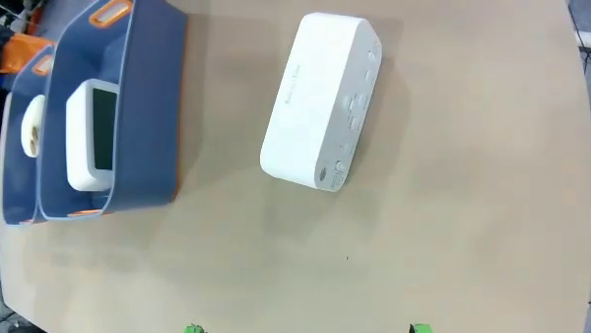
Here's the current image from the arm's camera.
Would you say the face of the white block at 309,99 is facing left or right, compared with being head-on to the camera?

left

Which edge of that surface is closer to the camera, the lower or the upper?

the lower edge

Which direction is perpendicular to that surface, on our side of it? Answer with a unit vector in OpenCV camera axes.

x=-0.43, y=-0.12, z=-0.89

